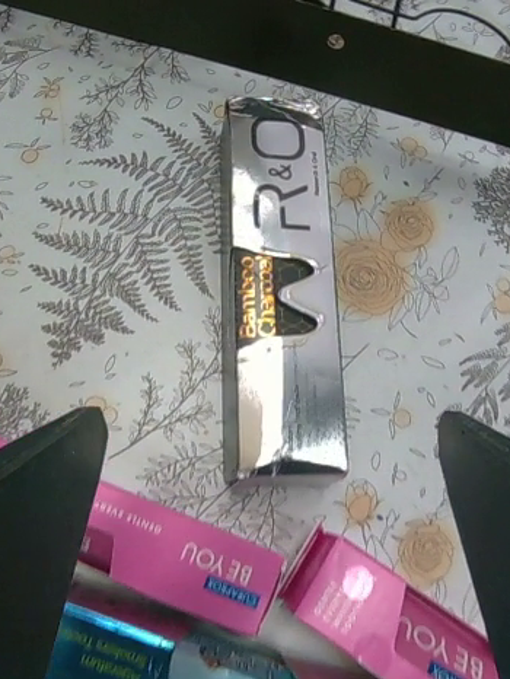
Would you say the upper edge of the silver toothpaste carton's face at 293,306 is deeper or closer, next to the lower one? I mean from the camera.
deeper
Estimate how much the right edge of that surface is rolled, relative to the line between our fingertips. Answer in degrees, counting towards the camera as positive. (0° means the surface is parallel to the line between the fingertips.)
-8
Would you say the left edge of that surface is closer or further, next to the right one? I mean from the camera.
closer
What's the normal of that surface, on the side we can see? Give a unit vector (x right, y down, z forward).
[0.10, -0.30, -0.95]
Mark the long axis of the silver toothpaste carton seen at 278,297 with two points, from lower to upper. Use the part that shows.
291,486 and 264,96
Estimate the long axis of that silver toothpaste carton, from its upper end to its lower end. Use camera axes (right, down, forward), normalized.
[0.05, 0.96, -0.29]
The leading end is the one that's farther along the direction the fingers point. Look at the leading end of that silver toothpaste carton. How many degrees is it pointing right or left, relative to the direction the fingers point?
4 degrees left
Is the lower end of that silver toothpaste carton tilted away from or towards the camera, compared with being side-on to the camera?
towards
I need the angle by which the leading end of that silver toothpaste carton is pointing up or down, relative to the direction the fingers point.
25 degrees up
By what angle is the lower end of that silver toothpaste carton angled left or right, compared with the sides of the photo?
4 degrees right
